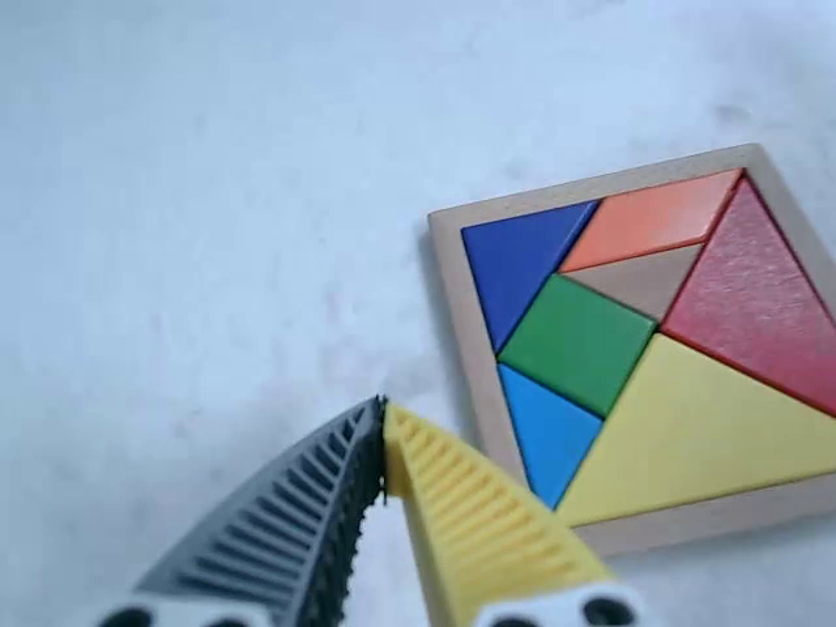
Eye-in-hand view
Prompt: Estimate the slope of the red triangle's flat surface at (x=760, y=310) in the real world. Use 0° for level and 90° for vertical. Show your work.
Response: Normal (right, down, forward): x=-0.10, y=-0.46, z=-0.88
Up: x=-0.10, y=-0.46, z=-0.88
Result: 0 degrees.

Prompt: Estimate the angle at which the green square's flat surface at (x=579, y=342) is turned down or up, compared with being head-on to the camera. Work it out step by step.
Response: Normal (right, down, forward): x=-0.11, y=-0.46, z=-0.88
Result: Up by 25 degrees.

